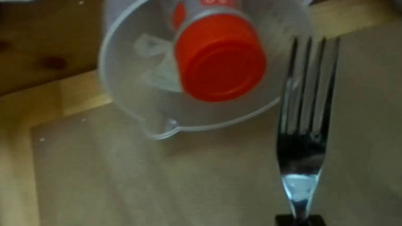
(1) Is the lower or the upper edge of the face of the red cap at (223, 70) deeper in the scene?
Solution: lower
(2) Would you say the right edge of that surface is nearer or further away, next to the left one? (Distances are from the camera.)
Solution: further away
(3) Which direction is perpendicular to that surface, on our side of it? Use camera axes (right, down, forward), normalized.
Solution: x=0.23, y=0.72, z=-0.66
